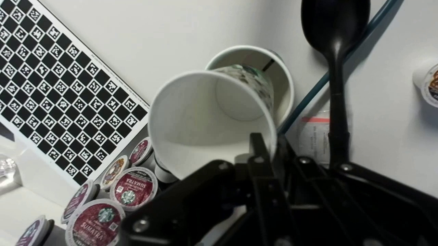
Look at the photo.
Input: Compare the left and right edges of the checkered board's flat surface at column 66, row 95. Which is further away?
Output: left
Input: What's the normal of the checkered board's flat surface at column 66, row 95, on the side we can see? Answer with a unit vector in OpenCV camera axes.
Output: x=-0.08, y=0.16, z=-0.98
